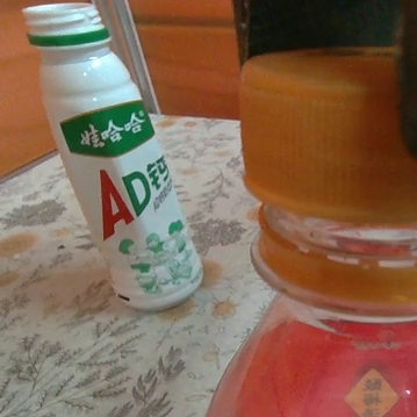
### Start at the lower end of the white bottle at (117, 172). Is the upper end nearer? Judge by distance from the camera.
yes

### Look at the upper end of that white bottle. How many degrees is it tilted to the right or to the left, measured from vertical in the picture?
left by 22 degrees

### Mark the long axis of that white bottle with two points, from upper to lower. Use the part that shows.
(50, 4) and (169, 306)

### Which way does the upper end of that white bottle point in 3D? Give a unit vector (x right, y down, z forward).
(-0.23, -0.90, -0.38)

